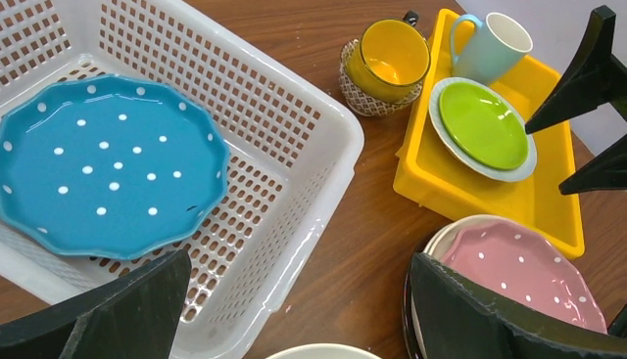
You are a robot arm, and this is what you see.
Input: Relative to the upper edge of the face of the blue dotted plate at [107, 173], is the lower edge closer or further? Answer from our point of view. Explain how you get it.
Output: Normal (right, down, forward): x=0.33, y=-0.51, z=-0.80
Result: Closer
